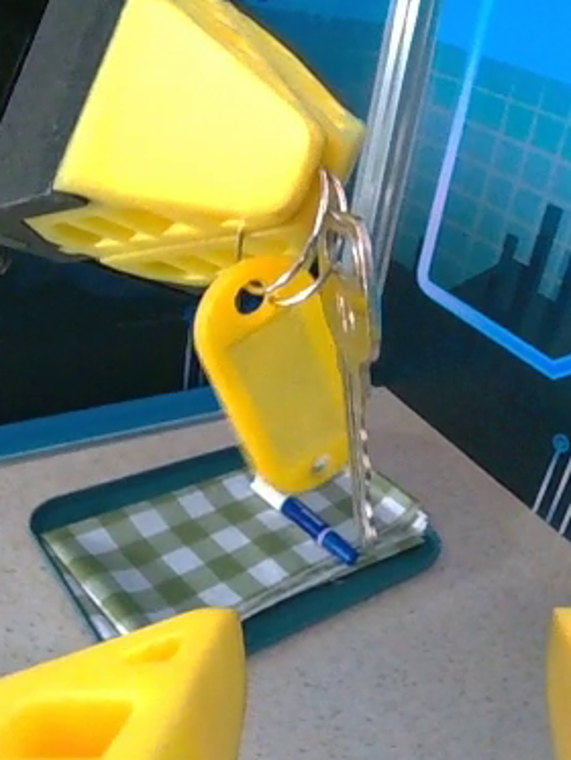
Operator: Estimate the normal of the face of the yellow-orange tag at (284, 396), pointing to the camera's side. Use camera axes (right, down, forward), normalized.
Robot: (0.45, 0.45, -0.77)
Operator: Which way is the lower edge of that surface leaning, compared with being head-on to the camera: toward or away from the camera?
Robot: away
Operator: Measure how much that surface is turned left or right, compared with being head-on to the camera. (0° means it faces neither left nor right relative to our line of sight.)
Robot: 31 deg right
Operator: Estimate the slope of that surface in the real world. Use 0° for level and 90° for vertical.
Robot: 87 deg
